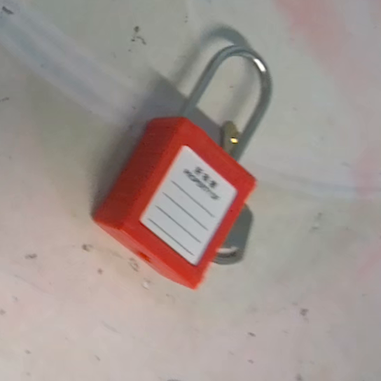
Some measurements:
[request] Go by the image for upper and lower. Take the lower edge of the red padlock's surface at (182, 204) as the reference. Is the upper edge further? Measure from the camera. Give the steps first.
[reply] Normal (right, down, forward): (0.61, 0.10, -0.78)
Result: Nope
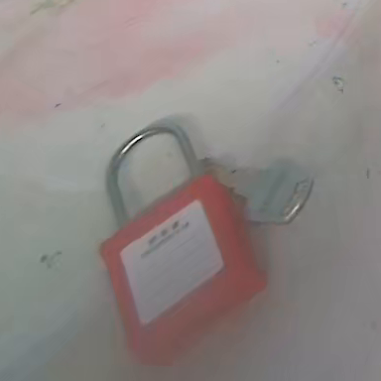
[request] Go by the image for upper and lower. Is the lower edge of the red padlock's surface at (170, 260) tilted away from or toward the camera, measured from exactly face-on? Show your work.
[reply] Normal (right, down, forward): (-0.41, -0.40, -0.82)
Result: Toward
